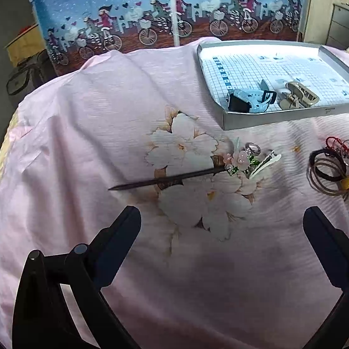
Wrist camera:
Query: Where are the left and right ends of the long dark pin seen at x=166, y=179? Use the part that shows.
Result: x=108, y=189 and x=225, y=168
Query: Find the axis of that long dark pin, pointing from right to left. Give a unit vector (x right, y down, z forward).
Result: x=-0.98, y=0.18, z=-0.12
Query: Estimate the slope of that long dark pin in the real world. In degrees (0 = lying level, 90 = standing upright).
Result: 8 deg
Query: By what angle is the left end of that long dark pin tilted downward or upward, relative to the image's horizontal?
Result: 10 deg downward
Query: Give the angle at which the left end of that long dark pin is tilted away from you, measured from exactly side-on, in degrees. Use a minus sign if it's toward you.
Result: -5
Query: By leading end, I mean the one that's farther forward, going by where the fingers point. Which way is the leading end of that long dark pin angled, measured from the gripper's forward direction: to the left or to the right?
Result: to the right
